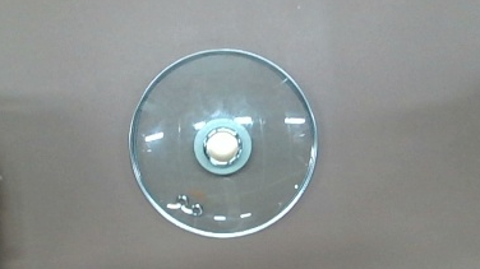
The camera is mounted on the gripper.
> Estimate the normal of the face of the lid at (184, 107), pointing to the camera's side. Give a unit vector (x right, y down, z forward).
[0.03, 0.00, -1.00]
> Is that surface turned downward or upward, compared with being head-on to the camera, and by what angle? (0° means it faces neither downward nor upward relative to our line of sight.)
3° up
